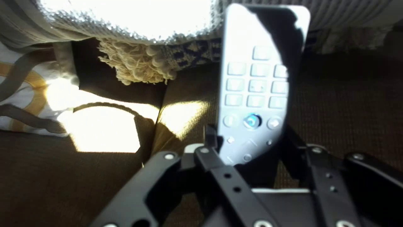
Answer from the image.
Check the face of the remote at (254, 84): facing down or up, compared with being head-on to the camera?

down

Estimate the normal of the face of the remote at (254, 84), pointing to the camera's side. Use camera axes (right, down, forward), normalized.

[-0.02, 0.31, -0.95]

